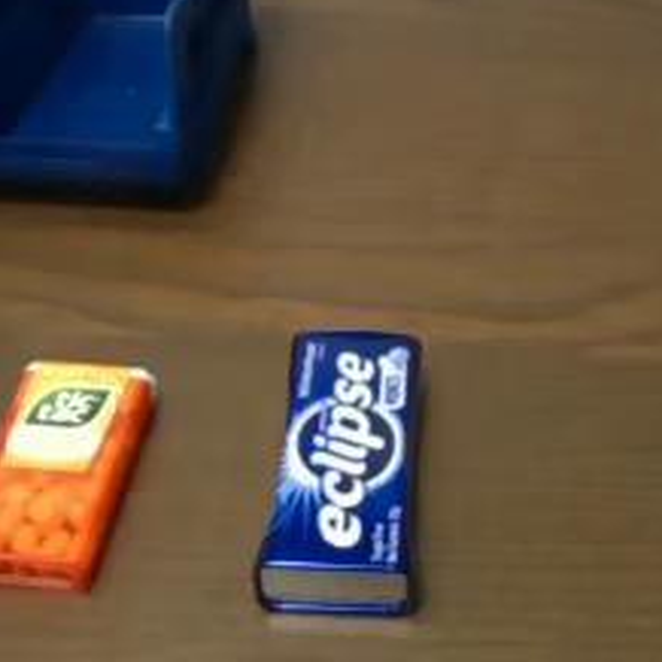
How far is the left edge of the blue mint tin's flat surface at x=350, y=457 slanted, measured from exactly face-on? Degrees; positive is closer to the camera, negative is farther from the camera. -2
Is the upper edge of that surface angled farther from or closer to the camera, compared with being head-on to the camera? farther from the camera
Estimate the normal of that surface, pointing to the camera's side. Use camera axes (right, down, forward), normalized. [-0.04, -0.68, -0.74]
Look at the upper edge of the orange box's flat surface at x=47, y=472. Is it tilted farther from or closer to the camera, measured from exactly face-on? farther from the camera
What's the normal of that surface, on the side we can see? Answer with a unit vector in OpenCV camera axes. [-0.04, -0.63, -0.78]
